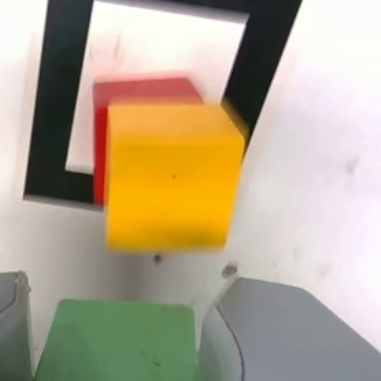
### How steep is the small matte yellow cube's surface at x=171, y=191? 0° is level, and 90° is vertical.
4°

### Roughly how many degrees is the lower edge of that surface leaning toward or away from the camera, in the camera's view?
18° away

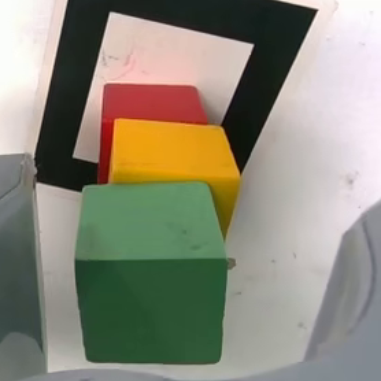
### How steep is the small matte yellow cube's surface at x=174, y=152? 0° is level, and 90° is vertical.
88°

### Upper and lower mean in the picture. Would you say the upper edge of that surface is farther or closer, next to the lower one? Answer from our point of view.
farther

